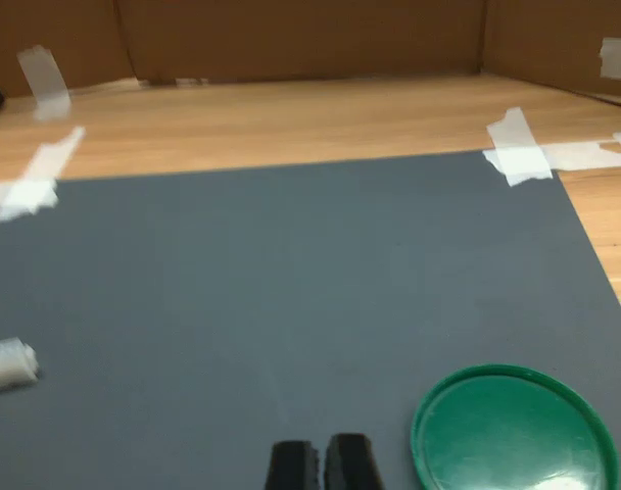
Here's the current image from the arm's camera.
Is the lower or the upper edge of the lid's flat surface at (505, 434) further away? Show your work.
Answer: Normal (right, down, forward): x=-0.09, y=-0.72, z=-0.69
Result: Upper
